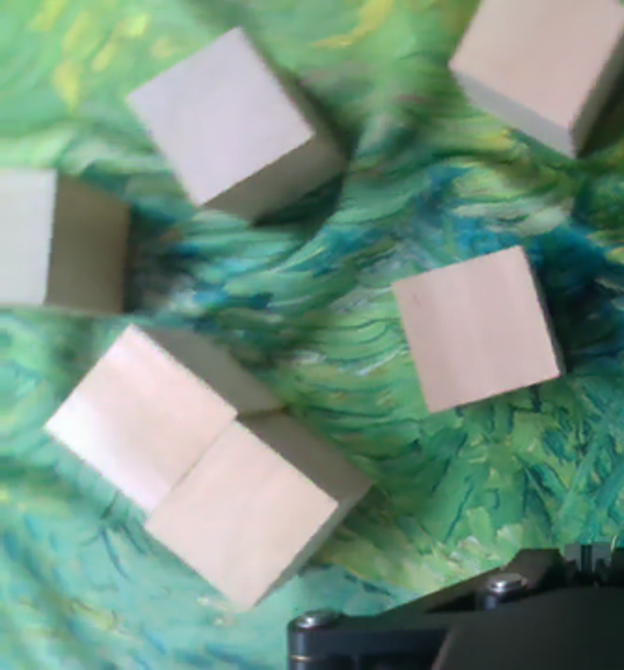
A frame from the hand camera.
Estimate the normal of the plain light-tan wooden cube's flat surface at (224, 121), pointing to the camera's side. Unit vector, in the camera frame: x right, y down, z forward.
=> (-0.30, -0.04, -0.95)
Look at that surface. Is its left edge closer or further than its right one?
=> Further
